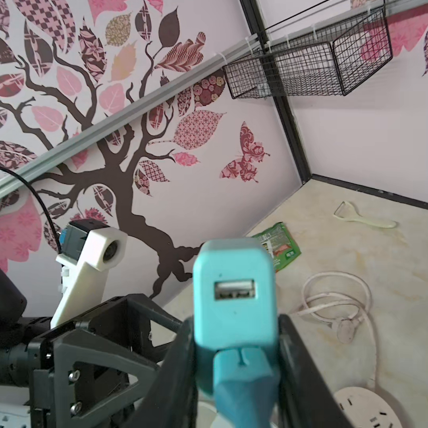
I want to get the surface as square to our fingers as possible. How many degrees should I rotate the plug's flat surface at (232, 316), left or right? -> turn it 2° left
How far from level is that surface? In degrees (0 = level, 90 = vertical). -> 60°
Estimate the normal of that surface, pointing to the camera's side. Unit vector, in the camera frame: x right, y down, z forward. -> x=-0.04, y=0.00, z=-1.00
